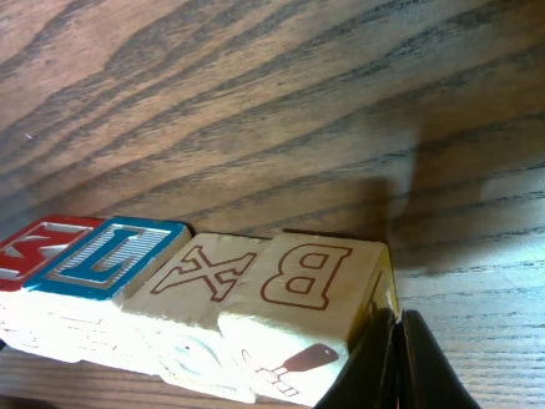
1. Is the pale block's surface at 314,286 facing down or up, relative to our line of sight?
Up
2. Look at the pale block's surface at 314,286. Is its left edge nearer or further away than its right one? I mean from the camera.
Further away
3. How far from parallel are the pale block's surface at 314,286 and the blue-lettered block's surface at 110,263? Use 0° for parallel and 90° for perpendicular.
5 deg
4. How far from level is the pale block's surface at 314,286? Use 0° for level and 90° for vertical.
87 deg
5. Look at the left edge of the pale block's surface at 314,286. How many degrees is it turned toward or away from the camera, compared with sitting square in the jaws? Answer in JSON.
{"direction": "away", "degrees": 3}
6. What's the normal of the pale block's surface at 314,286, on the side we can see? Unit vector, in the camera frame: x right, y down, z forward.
(-0.20, -0.84, -0.51)
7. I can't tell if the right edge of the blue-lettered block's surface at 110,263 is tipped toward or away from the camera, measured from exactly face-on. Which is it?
Toward
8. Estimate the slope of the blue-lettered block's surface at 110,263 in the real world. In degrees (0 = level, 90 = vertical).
88 deg
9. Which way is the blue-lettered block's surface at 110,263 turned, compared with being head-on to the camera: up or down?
Up
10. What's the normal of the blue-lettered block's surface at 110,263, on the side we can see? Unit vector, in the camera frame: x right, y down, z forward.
(-0.26, -0.79, -0.56)
